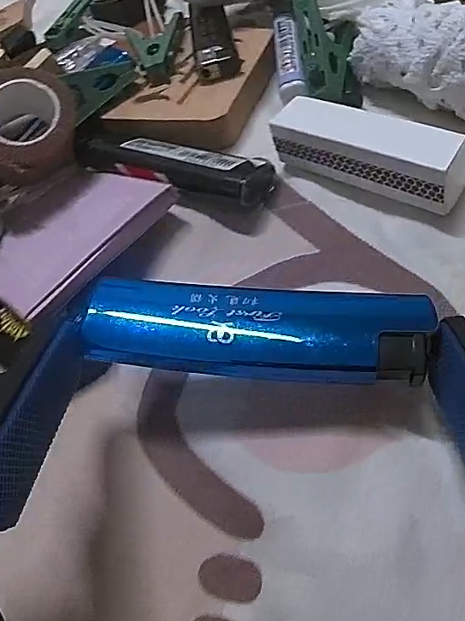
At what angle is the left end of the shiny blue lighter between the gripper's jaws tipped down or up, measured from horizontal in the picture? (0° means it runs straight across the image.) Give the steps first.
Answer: Ends: left <79, 312>; right <436, 344>
Result: up by 5°
